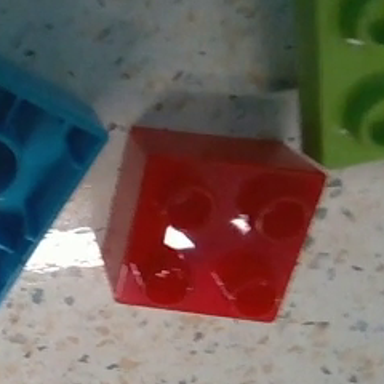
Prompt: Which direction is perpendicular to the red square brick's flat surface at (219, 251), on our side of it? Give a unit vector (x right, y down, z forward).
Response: [0.22, 0.35, -0.91]

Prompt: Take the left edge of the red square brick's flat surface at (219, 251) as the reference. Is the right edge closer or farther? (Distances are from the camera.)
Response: farther

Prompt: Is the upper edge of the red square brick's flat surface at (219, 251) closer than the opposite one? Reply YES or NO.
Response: YES

